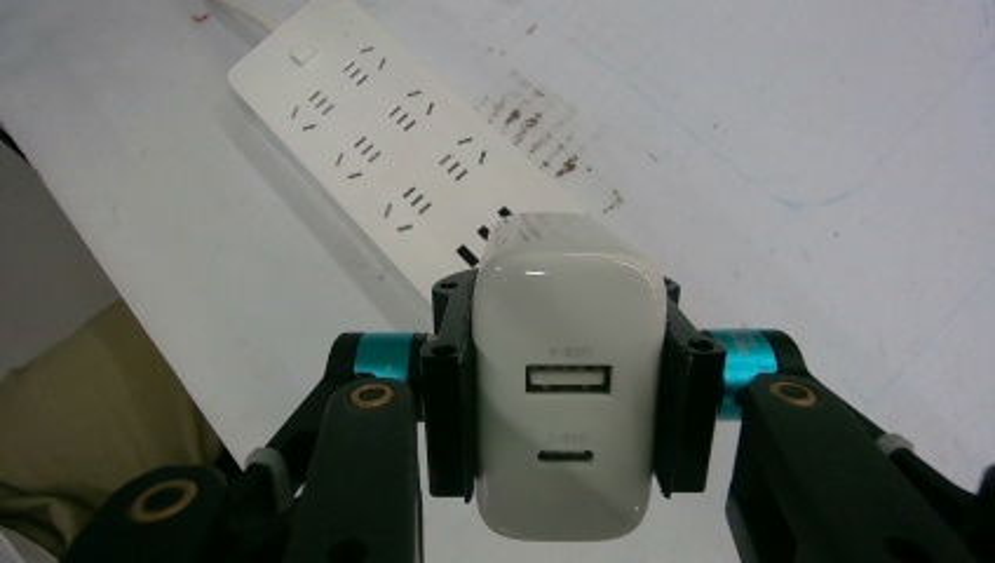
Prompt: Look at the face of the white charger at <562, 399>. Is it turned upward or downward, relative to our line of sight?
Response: down

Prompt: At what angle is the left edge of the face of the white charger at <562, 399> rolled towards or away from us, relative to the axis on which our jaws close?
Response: 1° away

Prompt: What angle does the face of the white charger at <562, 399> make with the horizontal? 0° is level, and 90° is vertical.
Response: 30°

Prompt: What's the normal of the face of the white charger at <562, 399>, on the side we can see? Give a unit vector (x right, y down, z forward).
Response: (-0.02, 0.25, -0.97)

